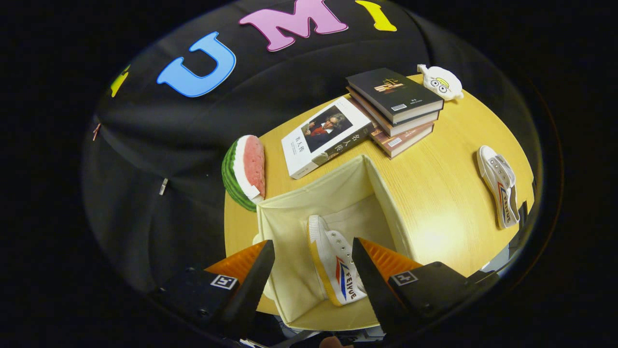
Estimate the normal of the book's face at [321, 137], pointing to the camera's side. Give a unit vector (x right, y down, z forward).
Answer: [-0.58, -0.34, -0.74]
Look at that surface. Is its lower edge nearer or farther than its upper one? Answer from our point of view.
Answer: Nearer
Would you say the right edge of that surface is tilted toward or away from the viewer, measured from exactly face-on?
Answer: Toward
